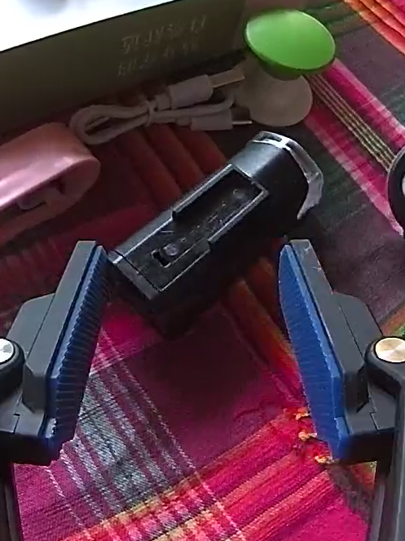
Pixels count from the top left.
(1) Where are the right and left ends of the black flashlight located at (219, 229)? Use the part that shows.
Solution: (305, 151) and (132, 305)
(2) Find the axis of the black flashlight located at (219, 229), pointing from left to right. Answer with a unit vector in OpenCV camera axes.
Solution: x=0.70, y=-0.64, z=0.32
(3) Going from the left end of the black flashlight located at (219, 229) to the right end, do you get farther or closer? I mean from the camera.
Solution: farther
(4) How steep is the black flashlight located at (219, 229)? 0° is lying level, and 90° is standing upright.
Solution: 4 deg
